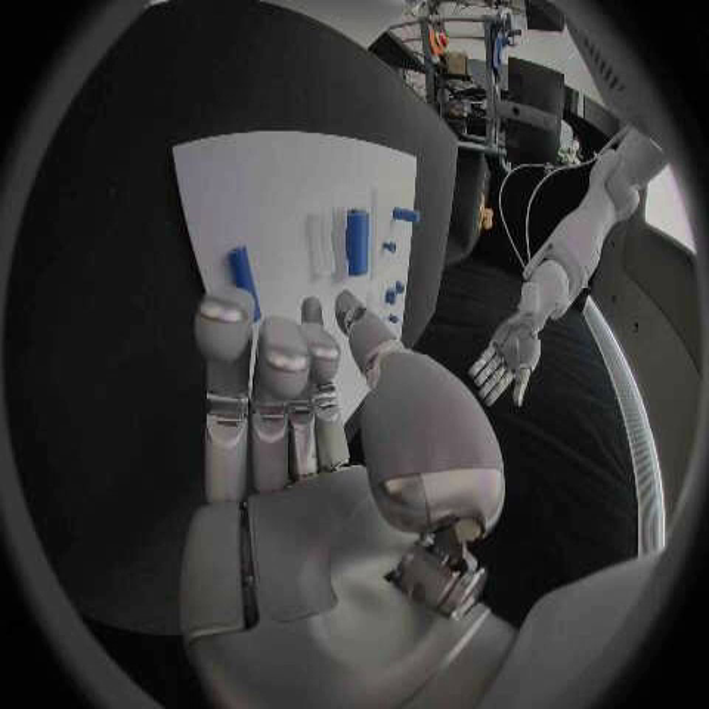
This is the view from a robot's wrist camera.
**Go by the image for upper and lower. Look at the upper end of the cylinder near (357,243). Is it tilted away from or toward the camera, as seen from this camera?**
Toward.

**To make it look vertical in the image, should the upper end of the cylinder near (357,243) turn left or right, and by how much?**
Turn it left by 1°.

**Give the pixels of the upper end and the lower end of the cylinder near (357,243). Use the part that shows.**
(358,210) and (357,275)

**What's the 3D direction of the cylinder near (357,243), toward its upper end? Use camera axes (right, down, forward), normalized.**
x=0.01, y=-0.74, z=-0.67

